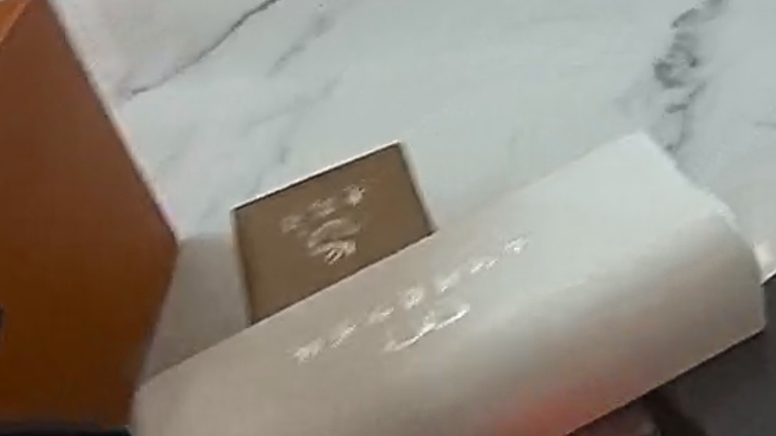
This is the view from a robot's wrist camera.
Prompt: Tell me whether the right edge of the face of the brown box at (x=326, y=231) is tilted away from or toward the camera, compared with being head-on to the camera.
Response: toward

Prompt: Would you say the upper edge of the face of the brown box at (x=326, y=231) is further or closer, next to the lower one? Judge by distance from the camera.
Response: further

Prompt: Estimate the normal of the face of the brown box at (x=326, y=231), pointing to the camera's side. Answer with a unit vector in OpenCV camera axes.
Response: (-0.29, -0.70, -0.65)

